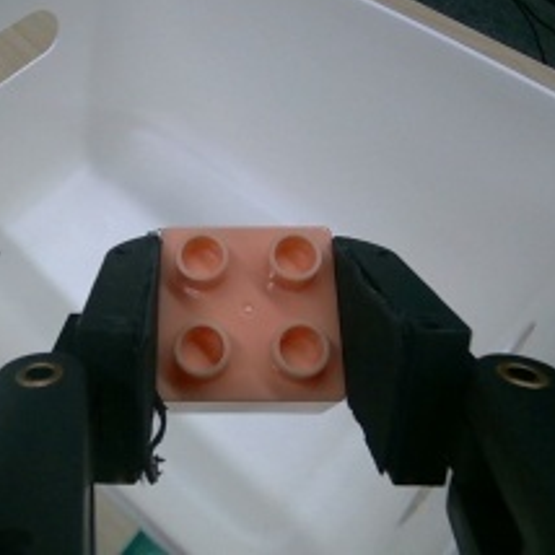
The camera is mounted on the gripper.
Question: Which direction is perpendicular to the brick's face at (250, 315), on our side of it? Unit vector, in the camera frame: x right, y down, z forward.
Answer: (0.08, -0.40, -0.91)

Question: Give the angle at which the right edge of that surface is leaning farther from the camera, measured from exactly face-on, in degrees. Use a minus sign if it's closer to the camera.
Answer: 3

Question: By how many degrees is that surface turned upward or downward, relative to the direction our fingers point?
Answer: upward by 45°

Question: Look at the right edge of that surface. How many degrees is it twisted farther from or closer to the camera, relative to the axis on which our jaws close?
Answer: closer to the camera by 3°

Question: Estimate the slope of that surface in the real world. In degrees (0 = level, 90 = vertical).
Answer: 4°

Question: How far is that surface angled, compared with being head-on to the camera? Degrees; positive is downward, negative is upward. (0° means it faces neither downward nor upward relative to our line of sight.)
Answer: -20

